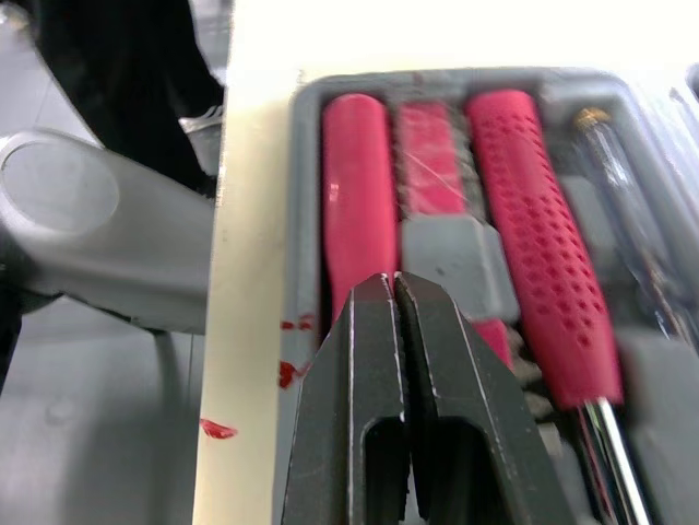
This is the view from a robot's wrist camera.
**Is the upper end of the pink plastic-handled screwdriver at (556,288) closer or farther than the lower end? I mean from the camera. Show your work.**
Ends: upper (492,89); lower (630,524)
Axis, lower to upper (right, down, forward): [-0.08, -0.90, 0.44]
Result: farther

